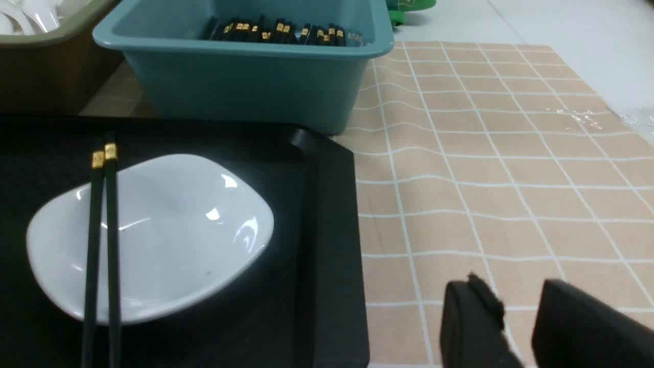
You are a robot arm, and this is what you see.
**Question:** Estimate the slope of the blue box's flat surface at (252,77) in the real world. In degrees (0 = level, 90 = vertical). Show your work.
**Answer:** Normal (right, down, forward): x=-0.01, y=0.85, z=-0.52
Up: x=0.05, y=-0.78, z=-0.63
Result: 70°

